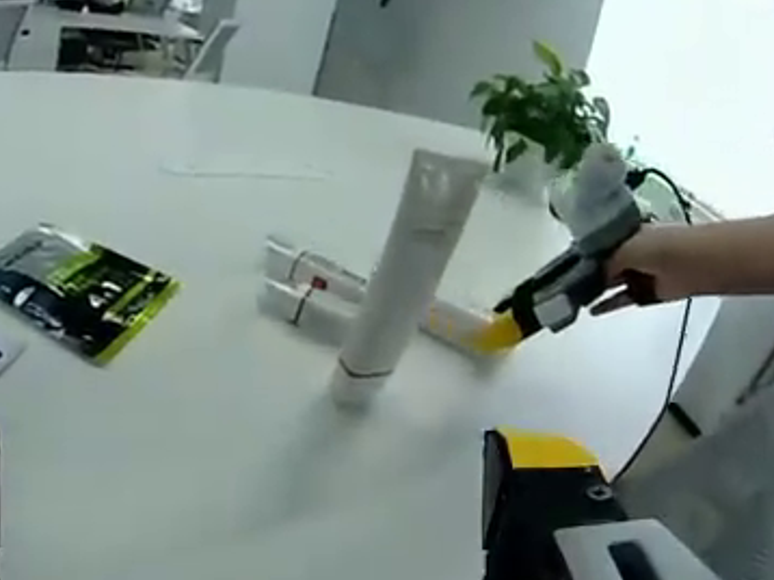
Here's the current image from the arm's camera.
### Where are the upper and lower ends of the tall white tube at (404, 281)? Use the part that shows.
(455, 152) and (344, 406)

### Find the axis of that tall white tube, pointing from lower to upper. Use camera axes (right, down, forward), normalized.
x=0.35, y=-0.81, z=-0.47

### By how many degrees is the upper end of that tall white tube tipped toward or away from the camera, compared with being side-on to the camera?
Toward by 29 degrees

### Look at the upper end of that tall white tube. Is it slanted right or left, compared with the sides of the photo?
Right

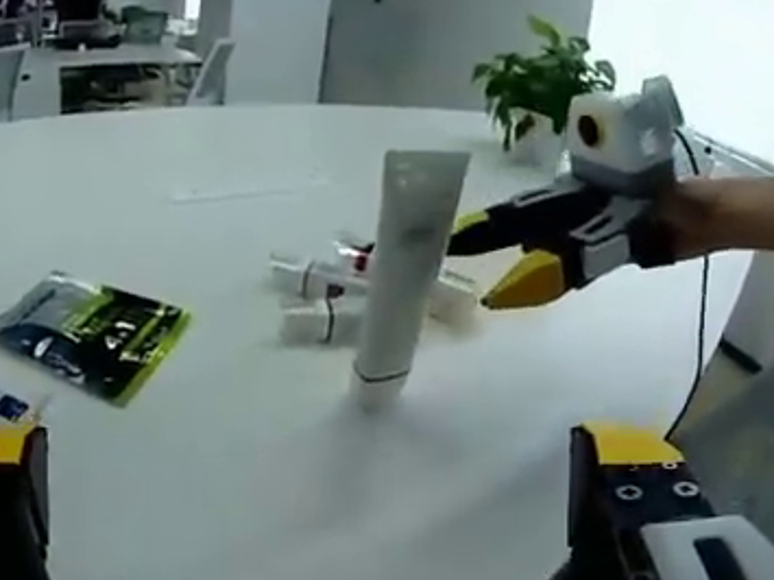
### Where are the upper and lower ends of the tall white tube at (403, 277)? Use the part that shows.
(429, 144) and (371, 408)

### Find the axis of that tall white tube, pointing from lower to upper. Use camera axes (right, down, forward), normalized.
x=0.17, y=-0.85, z=-0.49

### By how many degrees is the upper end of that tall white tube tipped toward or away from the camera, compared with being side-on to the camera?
Toward by 30 degrees

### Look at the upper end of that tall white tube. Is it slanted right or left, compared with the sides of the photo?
Right

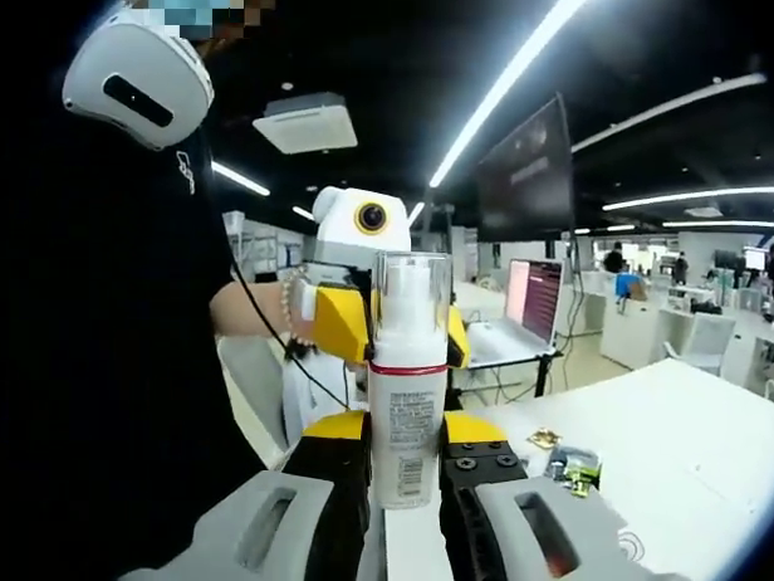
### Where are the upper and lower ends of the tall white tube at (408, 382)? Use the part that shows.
(410, 253) and (406, 509)

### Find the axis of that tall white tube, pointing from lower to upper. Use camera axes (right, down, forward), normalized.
x=0.01, y=-1.00, z=-0.05

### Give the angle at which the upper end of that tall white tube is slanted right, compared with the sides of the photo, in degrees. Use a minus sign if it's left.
1

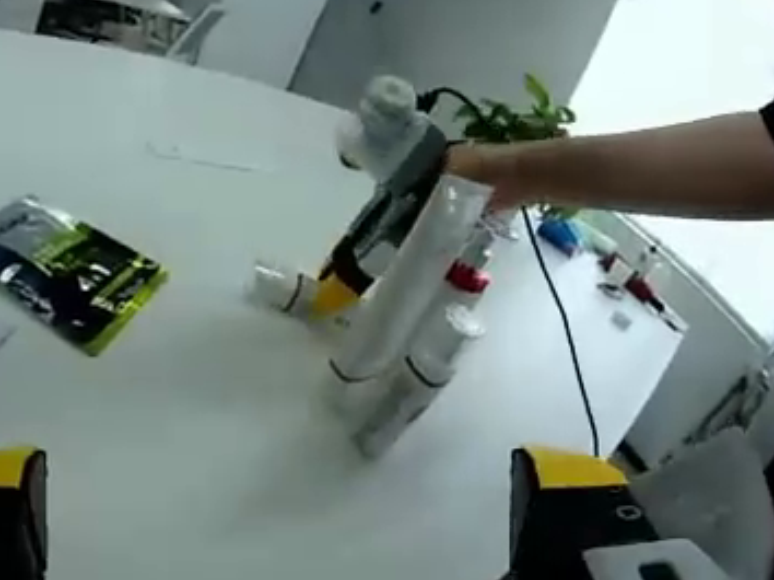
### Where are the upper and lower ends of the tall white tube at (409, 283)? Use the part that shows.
(472, 178) and (341, 386)

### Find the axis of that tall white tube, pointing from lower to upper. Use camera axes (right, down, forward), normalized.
x=0.48, y=-0.77, z=-0.42

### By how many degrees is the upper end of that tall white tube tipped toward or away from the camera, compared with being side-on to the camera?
Toward by 25 degrees

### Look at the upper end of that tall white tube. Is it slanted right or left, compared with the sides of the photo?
Right

